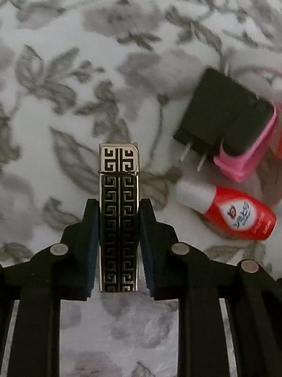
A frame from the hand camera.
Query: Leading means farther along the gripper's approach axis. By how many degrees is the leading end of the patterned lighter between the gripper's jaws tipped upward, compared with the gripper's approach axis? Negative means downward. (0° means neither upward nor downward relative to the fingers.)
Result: 64
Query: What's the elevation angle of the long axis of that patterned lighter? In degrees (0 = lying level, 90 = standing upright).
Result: 3°
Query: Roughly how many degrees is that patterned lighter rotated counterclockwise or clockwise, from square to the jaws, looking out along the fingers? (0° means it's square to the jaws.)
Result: 1° clockwise
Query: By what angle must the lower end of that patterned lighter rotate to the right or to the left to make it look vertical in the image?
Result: turn it 1° to the right
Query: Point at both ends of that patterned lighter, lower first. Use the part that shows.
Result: (x=117, y=292) and (x=120, y=143)
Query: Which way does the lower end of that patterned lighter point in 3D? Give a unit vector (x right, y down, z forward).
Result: [0.00, 1.00, -0.01]
